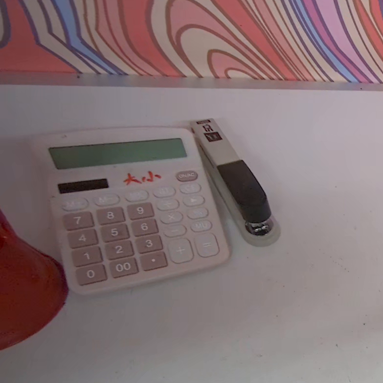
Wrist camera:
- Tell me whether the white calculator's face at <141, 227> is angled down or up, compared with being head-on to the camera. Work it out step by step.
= Normal (right, down, forward): (-0.20, -0.47, -0.86)
Result: up
